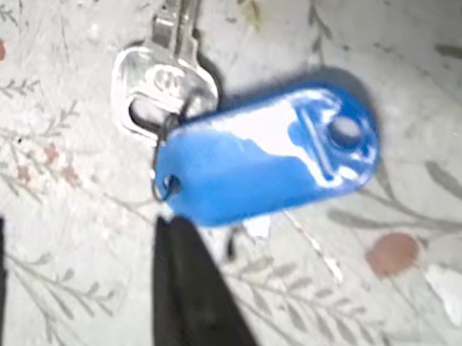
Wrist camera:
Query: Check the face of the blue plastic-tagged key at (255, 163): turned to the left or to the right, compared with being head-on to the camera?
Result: left
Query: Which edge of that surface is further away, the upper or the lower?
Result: lower
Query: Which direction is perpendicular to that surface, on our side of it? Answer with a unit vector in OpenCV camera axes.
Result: (-0.24, 0.35, -0.91)
